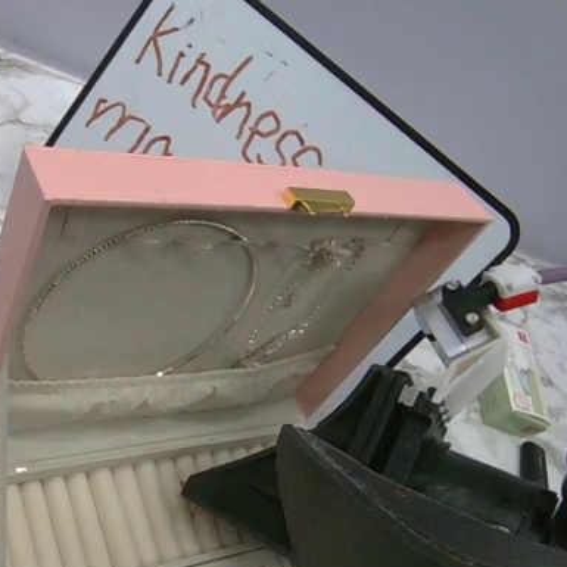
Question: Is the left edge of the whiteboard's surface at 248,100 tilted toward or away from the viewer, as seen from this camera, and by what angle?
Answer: 4° away from the viewer.

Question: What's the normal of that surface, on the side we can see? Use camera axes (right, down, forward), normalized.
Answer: x=-0.01, y=0.14, z=-0.99

